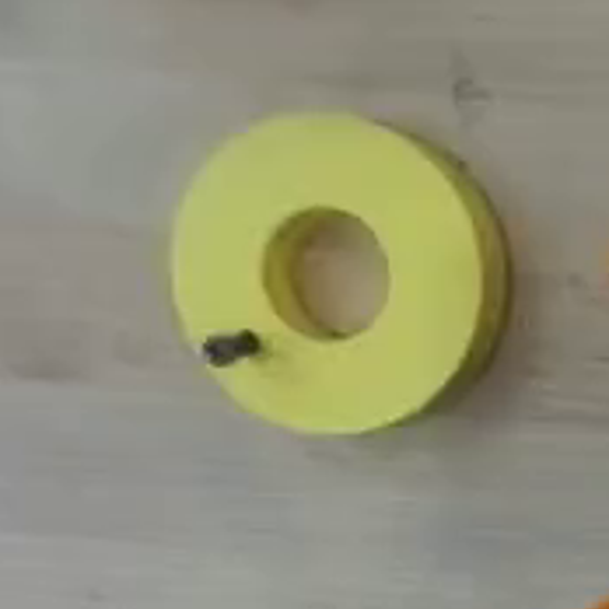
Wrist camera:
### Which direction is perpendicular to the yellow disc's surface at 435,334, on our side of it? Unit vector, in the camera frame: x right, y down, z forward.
(-0.53, 0.00, -0.85)

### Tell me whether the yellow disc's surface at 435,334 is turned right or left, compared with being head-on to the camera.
Left

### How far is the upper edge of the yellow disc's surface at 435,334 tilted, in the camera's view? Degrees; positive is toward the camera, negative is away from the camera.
1

